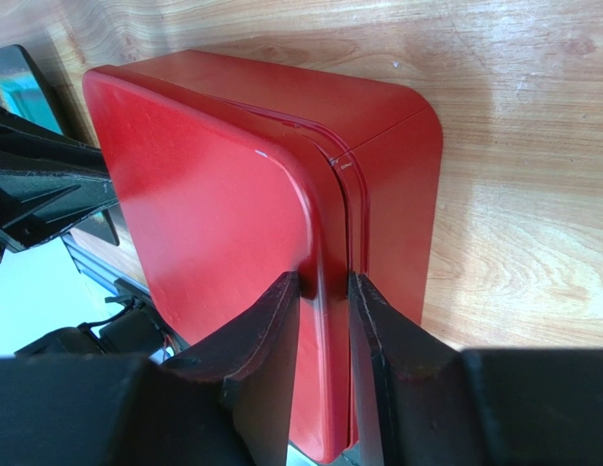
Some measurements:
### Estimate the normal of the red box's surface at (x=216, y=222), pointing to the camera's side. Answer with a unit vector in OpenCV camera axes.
[-0.73, 0.43, -0.54]

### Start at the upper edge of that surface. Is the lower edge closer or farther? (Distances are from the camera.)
farther

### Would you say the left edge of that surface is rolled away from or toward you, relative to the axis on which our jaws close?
away from me

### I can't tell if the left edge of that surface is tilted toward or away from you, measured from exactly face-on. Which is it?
away from me

